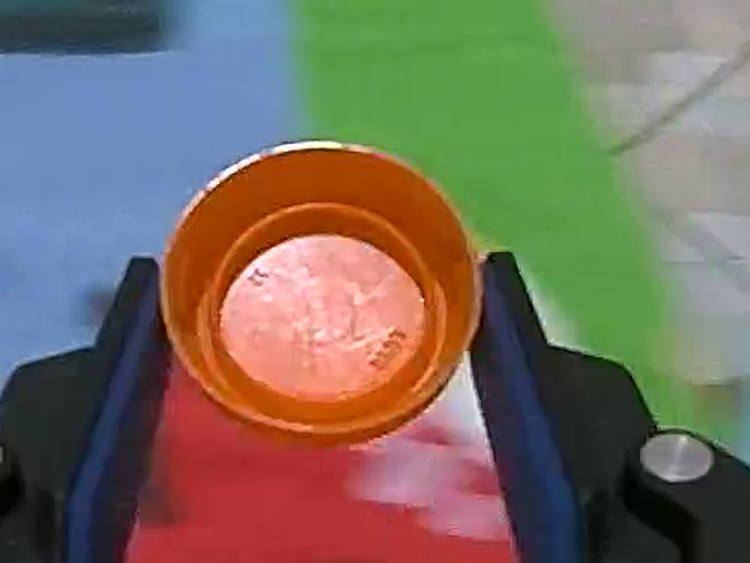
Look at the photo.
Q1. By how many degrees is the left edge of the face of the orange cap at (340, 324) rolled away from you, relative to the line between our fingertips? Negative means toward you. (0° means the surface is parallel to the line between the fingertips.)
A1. 3

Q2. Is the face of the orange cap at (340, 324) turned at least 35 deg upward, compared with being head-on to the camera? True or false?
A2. False.

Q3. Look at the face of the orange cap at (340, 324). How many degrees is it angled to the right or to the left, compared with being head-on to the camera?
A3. Left by 2 deg.

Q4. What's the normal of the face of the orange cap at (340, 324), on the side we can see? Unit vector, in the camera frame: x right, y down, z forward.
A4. [0.00, -0.40, -0.92]

